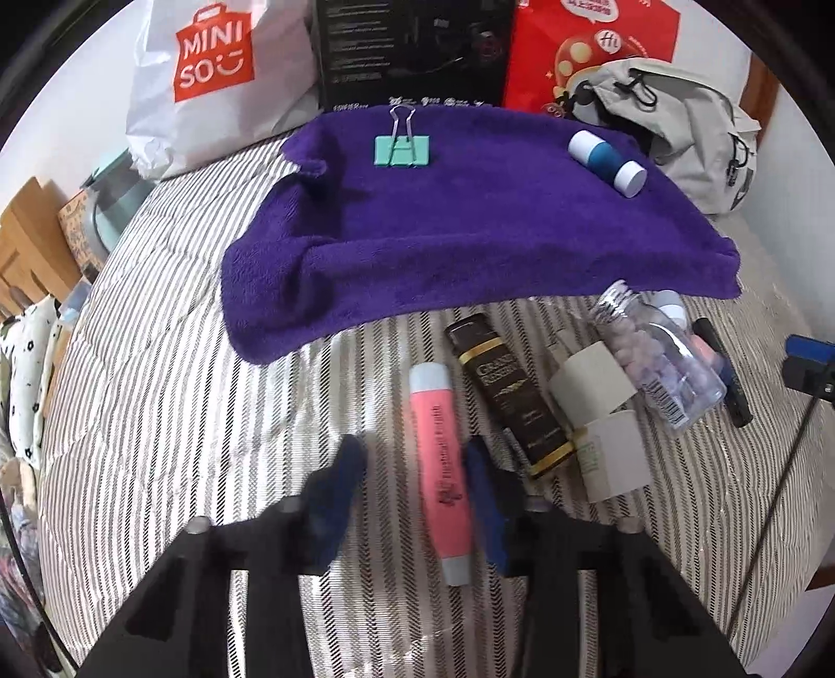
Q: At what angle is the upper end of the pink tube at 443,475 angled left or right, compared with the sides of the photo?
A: 8 deg left
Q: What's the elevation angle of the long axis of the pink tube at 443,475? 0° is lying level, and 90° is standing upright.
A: 3 deg
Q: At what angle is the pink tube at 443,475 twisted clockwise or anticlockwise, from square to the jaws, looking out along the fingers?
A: 8 deg anticlockwise
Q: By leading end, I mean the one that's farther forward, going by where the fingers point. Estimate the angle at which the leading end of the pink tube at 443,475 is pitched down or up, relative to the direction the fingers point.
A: 50 deg up
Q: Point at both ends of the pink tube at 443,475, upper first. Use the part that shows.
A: 427,362 and 457,586
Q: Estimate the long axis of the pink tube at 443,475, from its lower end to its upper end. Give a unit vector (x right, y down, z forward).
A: (-0.12, -0.87, 0.47)
